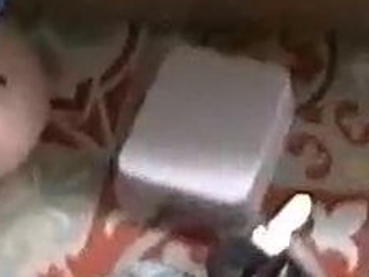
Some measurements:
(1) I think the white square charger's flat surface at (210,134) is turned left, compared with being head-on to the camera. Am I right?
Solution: Yes
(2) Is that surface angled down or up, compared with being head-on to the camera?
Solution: Up
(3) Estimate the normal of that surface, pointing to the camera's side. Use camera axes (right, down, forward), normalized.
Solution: (-0.15, -0.43, -0.89)
